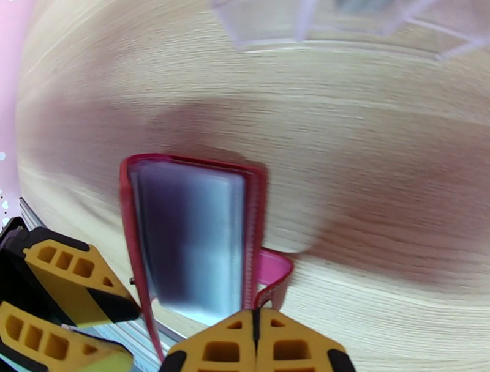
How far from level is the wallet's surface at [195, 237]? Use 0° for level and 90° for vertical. 13°
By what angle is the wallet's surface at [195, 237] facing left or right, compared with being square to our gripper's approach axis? 14° left
